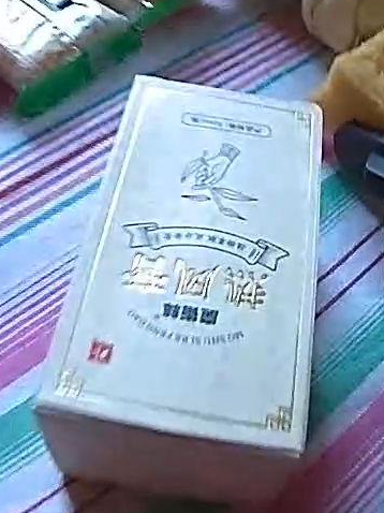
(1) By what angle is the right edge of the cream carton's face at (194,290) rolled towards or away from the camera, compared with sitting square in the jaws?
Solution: 4° away
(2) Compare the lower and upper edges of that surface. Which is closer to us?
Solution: Lower
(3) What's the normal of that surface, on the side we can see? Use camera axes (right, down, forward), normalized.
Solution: (0.08, -0.54, -0.84)
